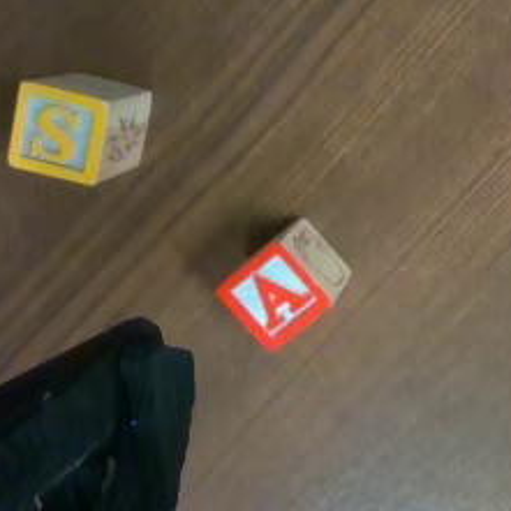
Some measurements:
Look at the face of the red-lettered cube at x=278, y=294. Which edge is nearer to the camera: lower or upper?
The upper edge
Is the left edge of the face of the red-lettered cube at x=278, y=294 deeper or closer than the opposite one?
Deeper
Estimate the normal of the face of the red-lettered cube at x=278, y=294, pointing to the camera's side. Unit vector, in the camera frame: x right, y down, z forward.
x=-0.31, y=0.31, z=-0.90
